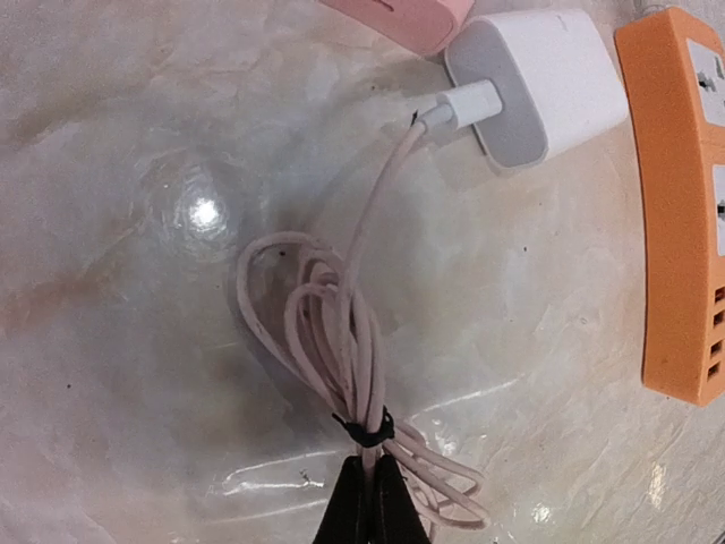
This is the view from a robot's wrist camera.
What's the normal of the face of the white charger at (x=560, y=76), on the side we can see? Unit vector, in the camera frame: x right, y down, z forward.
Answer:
(0.22, 0.10, -0.97)
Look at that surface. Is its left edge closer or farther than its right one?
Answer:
closer
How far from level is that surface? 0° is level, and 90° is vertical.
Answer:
0°
